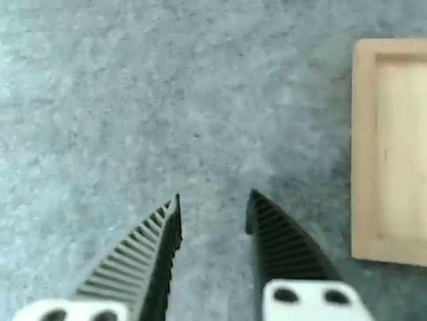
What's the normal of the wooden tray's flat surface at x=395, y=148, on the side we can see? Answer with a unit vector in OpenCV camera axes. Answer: [-0.08, -0.23, -0.97]
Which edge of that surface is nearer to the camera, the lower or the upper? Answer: The lower edge.
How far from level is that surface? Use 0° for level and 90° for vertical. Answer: 5°.
